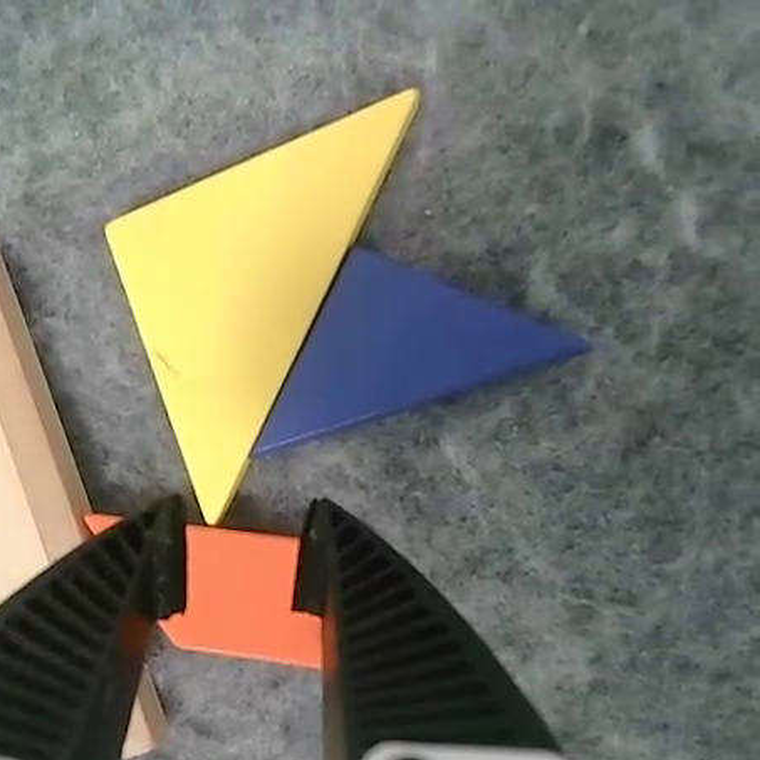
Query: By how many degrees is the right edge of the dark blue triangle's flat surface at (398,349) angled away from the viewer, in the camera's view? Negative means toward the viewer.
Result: -4
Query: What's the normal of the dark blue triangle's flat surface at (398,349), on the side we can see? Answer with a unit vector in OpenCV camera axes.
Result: [-0.08, 0.01, -1.00]
